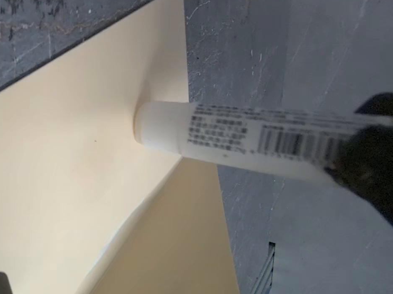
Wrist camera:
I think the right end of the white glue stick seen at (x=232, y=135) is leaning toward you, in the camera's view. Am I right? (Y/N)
Y
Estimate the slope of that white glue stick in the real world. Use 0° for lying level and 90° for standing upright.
83°.
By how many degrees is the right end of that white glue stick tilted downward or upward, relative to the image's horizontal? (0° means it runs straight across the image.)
Downward by 10°.
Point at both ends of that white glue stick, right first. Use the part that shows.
(x=381, y=162) and (x=135, y=118)
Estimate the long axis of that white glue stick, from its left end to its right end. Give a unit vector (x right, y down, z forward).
x=0.95, y=0.23, z=-0.23
